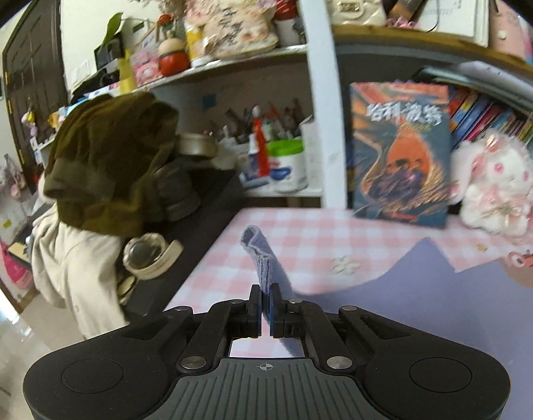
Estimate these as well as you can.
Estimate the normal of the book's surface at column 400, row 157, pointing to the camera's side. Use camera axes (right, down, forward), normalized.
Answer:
[-0.52, 0.22, -0.83]
